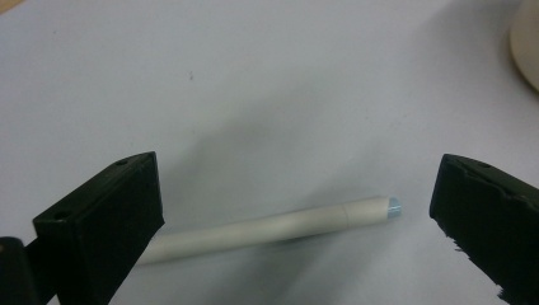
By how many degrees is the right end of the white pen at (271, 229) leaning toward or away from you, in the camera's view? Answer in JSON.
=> {"direction": "toward", "degrees": 3}
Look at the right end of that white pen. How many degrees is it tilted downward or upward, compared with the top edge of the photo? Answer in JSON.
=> {"direction": "up", "degrees": 10}
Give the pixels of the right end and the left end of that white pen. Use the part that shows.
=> (400, 206) and (137, 252)
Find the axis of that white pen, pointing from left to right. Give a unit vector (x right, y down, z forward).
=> (0.98, -0.18, -0.01)
